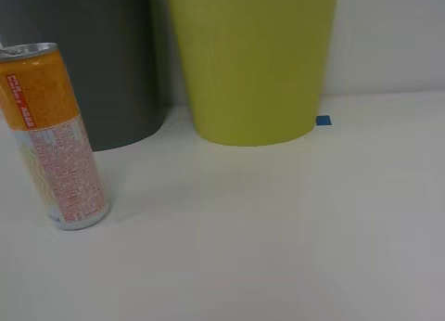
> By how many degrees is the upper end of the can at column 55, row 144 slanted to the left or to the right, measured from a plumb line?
3° right
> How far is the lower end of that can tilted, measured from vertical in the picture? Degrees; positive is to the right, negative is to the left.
17
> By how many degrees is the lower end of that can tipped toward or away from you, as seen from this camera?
19° away
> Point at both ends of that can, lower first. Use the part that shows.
column 80, row 228 and column 25, row 43
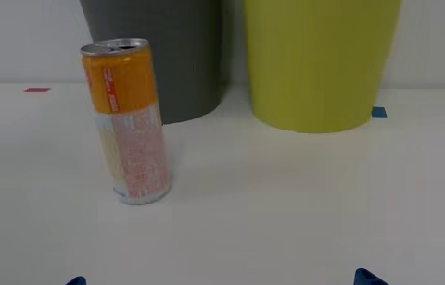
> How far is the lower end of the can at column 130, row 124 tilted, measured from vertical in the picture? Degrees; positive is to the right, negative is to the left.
9
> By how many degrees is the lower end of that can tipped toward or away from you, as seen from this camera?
23° away
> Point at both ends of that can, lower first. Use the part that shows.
column 143, row 204 and column 117, row 38
